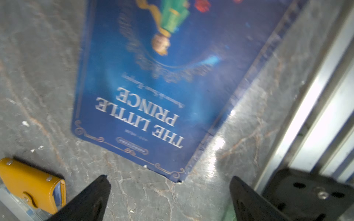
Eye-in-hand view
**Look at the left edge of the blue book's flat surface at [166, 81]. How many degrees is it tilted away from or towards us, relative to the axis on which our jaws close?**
7° away

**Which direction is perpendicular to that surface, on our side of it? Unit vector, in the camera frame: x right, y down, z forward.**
[-0.06, 0.34, -0.94]

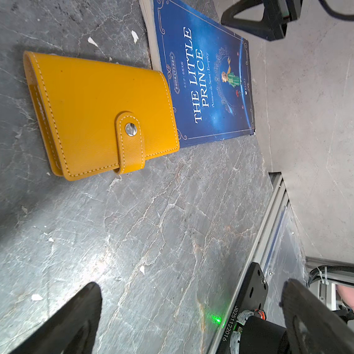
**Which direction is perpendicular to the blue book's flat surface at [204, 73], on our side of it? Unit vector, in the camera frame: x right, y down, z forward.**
[0.71, -0.01, -0.71]

